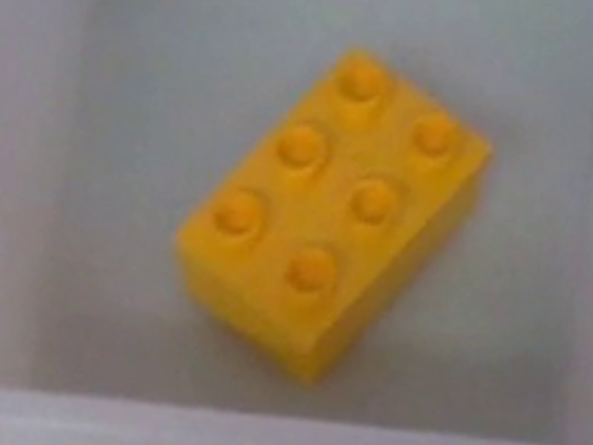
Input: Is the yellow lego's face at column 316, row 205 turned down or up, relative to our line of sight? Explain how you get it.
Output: Normal (right, down, forward): x=0.04, y=-0.48, z=-0.87
Result: up
